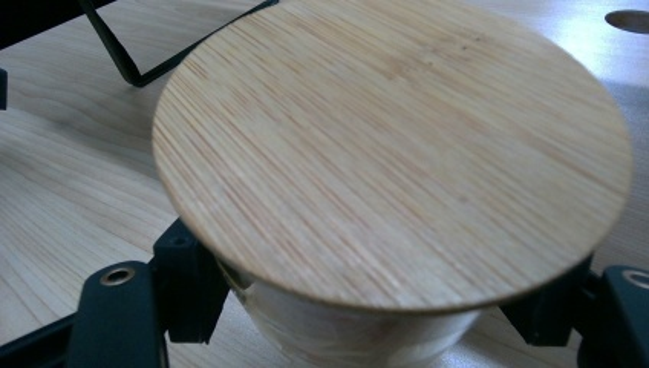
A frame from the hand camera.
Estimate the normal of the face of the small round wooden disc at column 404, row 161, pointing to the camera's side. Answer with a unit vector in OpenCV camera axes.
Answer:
[-0.03, -0.54, -0.84]
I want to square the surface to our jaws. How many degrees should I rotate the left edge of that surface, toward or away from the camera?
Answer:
Turn it toward the camera by 2°.
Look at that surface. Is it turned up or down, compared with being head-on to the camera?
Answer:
Up.
